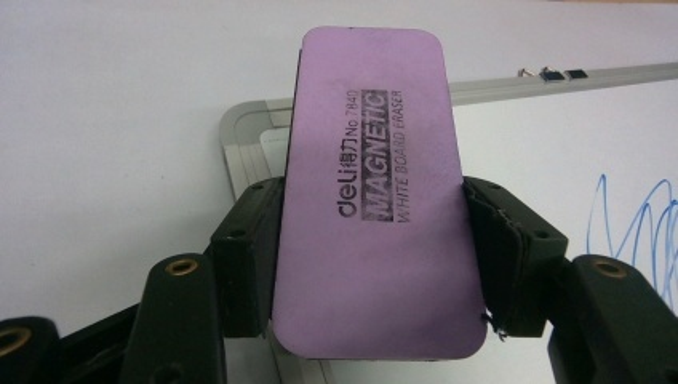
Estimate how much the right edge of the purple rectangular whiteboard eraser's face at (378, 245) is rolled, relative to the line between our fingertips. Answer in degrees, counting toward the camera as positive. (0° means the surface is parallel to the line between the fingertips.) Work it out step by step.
Normal (right, down, forward): [0.01, -0.30, -0.95]
Line between the fingertips: [1.00, 0.00, 0.00]
Result: -1
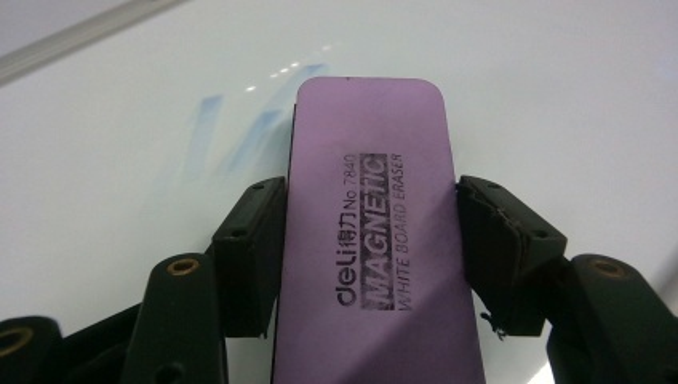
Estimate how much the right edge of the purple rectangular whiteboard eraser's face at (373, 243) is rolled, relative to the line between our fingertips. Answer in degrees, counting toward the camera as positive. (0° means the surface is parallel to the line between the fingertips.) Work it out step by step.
Normal (right, down, forward): [0.03, -0.44, -0.90]
Line between the fingertips: [1.00, 0.00, 0.00]
Result: -2
